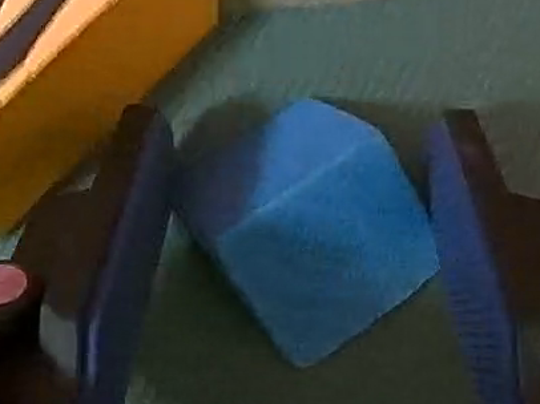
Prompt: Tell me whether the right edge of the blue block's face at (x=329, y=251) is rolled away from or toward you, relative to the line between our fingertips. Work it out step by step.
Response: Normal (right, down, forward): [0.27, 0.22, -0.94]
Line between the fingertips: [1.00, 0.01, -0.03]
Result: away from me

